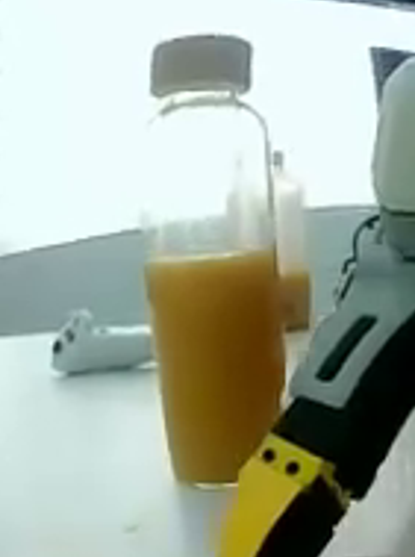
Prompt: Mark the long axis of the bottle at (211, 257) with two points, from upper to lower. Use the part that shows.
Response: (202, 33) and (234, 483)

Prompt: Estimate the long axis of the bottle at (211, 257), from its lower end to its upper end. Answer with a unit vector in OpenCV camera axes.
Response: [-0.10, -0.99, -0.03]

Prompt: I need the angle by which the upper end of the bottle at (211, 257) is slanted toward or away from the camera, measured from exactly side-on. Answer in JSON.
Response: {"direction": "none", "degrees": 0}

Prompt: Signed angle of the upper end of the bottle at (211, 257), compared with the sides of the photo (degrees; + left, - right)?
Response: 4

